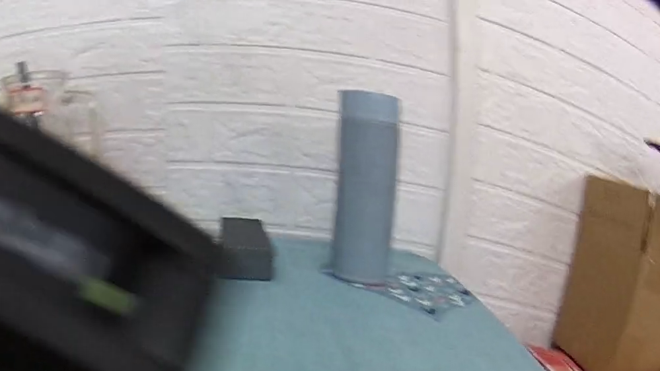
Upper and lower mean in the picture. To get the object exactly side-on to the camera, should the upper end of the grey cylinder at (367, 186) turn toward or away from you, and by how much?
turn it away from me by 4 deg
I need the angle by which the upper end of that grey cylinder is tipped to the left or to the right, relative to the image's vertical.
to the right by 6 deg
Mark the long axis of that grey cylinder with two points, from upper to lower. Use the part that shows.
(373, 92) and (355, 281)
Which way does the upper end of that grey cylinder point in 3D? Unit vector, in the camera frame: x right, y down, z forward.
[0.12, -0.99, -0.08]
